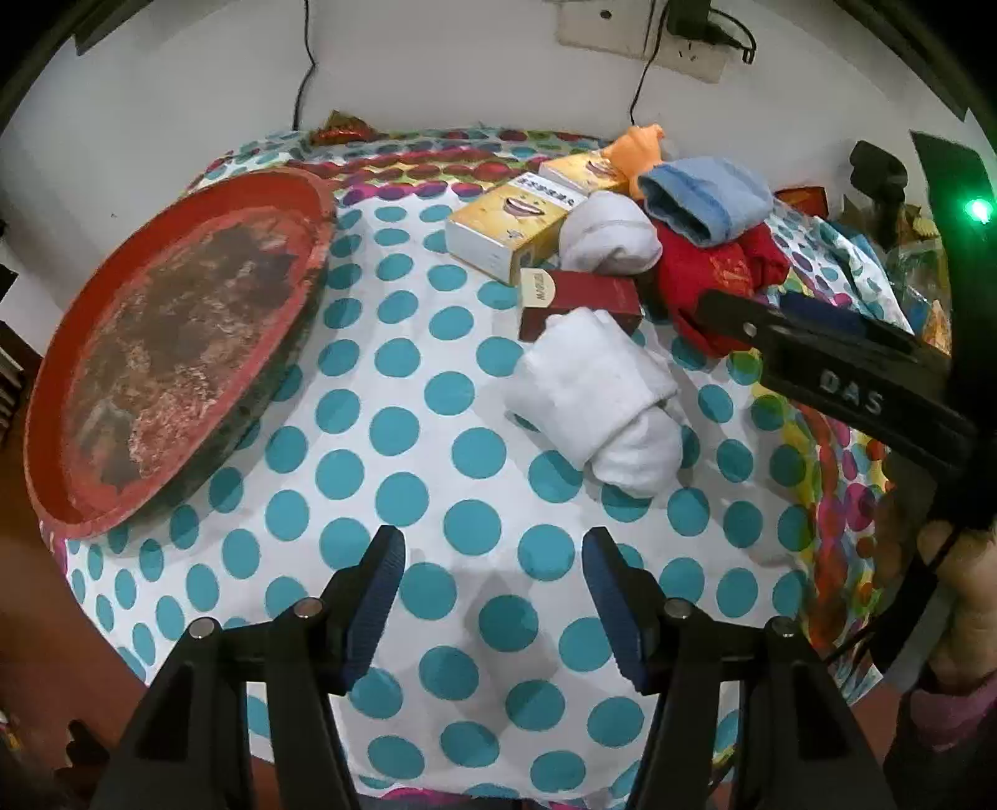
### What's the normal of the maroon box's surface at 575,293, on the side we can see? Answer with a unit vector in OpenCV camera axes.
(0.04, -0.44, -0.90)

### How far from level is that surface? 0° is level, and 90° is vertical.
1 degree

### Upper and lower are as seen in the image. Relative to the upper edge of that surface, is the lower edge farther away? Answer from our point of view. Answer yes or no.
no

